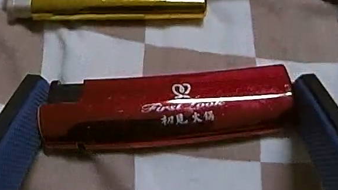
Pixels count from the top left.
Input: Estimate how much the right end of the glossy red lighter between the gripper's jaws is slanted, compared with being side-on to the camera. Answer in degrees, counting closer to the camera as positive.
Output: -2
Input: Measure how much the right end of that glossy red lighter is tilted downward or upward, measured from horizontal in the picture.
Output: up by 7 degrees
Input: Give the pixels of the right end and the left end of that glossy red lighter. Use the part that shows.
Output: (294, 93) and (38, 123)
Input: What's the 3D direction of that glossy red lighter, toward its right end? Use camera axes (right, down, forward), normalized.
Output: x=0.99, y=-0.12, z=0.04
